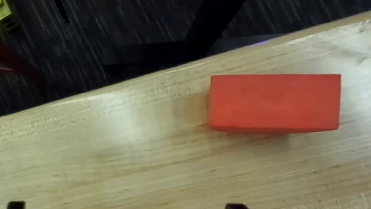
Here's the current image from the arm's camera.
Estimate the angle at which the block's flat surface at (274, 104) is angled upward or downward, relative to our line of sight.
Upward by 10 degrees
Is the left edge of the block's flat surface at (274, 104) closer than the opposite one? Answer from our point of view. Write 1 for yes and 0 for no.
1
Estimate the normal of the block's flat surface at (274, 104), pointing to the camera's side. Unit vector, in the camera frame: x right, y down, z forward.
[0.13, -0.18, -0.98]
